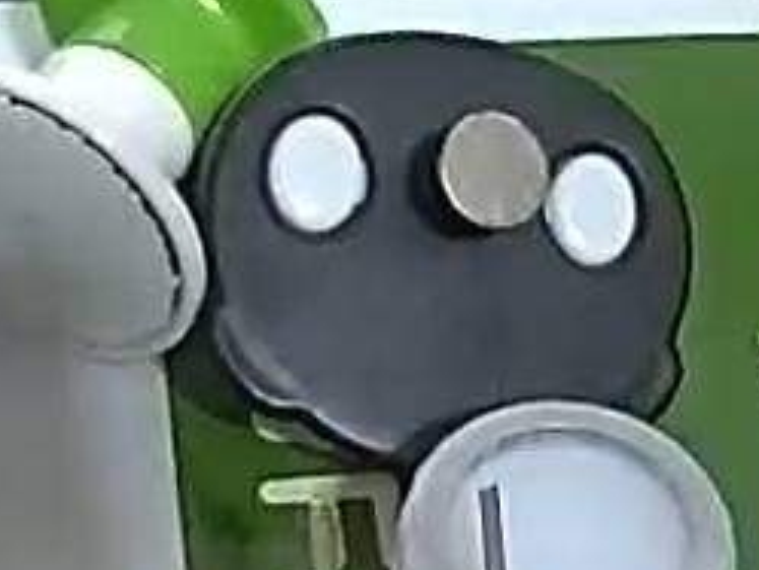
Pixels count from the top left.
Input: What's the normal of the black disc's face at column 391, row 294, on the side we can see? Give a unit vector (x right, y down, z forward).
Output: (0.19, -0.35, -0.92)
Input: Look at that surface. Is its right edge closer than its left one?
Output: No.
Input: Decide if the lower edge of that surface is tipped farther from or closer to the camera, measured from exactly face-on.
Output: Closer.
